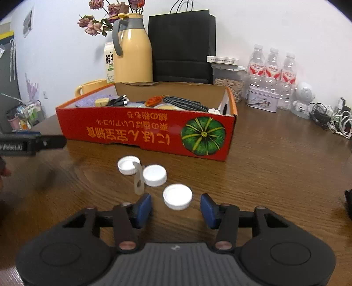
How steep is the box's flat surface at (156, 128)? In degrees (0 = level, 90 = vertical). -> 87°
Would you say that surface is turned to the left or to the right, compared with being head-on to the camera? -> Left
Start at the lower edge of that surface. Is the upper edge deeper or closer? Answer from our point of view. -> Closer
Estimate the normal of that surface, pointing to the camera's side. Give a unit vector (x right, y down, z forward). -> [-0.24, 0.53, -0.81]
